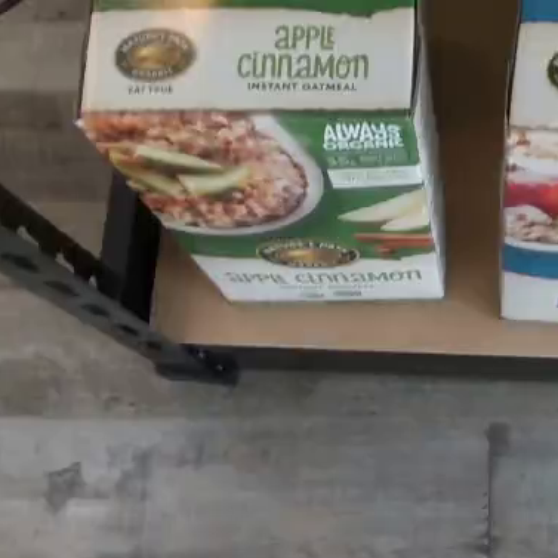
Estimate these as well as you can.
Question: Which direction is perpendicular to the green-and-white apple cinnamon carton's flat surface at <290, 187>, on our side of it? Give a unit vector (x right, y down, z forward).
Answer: [-0.06, 0.93, -0.36]

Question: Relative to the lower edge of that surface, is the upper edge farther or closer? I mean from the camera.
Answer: Closer

